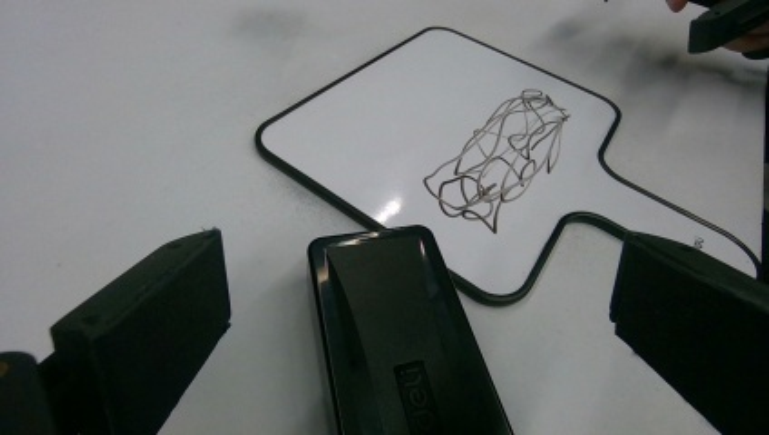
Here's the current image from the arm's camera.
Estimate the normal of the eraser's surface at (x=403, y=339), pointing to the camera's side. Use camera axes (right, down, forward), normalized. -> [0.12, -0.62, -0.77]
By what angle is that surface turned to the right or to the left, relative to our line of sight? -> 10 degrees to the right
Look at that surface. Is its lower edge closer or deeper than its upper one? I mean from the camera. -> closer
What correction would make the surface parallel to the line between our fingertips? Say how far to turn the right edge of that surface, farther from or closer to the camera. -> turn it 7 degrees closer to the camera
